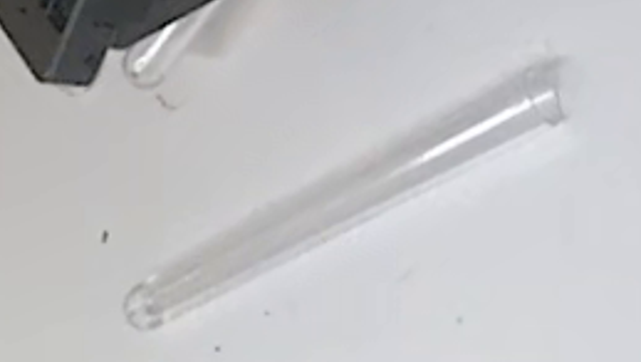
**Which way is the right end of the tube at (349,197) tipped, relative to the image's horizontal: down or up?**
Up

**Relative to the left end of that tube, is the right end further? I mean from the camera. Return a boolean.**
False

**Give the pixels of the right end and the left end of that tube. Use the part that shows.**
(567,81) and (125,315)

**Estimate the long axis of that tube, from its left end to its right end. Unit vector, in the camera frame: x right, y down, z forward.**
[0.76, -0.38, -0.53]

